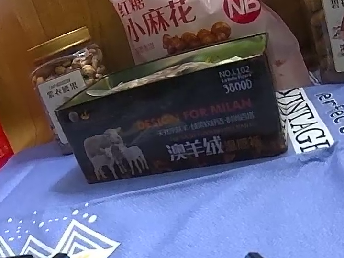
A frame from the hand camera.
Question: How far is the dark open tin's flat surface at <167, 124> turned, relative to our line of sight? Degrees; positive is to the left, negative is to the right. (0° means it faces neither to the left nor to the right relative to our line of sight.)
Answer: 18

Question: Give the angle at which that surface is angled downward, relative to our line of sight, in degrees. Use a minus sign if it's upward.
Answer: 23

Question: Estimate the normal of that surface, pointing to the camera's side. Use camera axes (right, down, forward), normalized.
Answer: x=-0.27, y=0.38, z=-0.88

